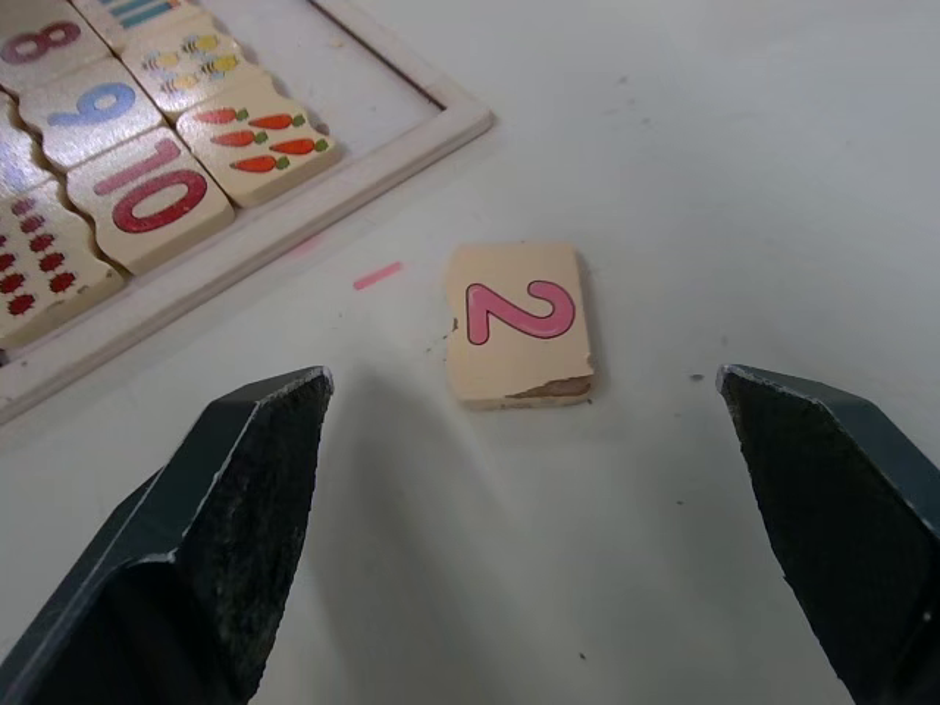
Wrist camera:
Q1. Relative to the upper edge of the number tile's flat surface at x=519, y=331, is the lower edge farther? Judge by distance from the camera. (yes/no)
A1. no

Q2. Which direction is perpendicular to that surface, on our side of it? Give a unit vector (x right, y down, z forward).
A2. (-0.05, -0.50, -0.86)

